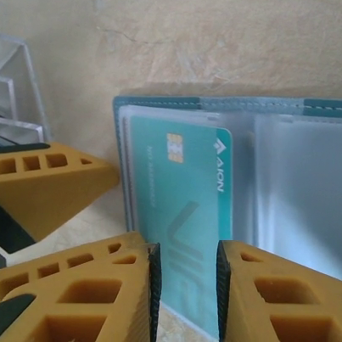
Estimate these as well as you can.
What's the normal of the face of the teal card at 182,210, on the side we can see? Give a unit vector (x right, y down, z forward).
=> [-0.72, 0.25, -0.65]
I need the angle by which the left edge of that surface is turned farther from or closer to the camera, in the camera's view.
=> 47 deg farther
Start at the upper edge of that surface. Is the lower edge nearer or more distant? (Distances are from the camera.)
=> more distant
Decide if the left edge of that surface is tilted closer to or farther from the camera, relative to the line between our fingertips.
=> farther
